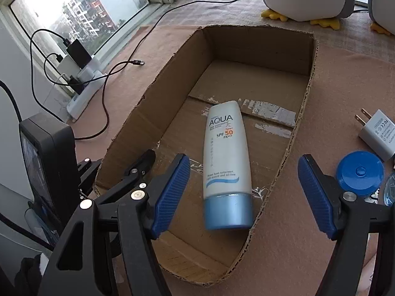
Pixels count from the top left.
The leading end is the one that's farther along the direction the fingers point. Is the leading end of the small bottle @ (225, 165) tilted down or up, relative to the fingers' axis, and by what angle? up by 32°
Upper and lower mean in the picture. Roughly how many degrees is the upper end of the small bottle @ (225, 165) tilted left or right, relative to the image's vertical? left by 2°
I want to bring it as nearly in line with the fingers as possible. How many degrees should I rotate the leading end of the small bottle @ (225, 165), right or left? turn it right by 5°
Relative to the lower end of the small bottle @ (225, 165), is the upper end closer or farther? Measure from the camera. farther
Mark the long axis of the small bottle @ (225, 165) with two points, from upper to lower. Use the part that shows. (224, 101) and (228, 229)
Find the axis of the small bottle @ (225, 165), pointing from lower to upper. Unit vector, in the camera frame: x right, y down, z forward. [0.06, -0.86, 0.51]
